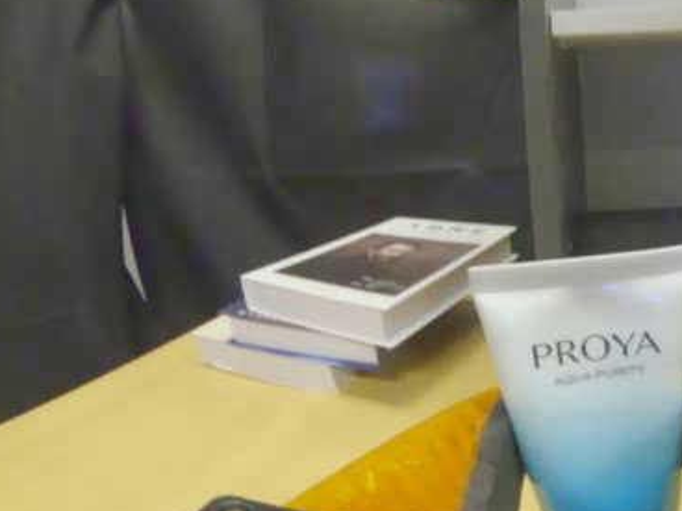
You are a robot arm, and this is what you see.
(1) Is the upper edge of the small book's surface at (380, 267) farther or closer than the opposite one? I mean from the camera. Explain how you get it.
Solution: Normal (right, down, forward): (-0.10, -0.95, -0.31)
Result: Farther.
